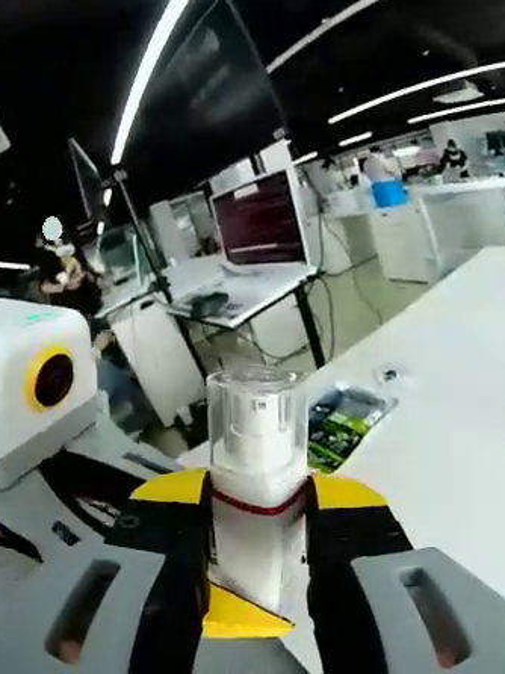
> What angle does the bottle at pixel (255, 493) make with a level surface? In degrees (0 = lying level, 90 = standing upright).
64°
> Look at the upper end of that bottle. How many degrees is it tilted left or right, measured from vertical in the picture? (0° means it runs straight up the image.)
0°
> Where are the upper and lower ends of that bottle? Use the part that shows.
(254, 367) and (256, 615)
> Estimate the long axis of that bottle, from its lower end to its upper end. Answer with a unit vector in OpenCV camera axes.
(0.00, -1.00, -0.06)
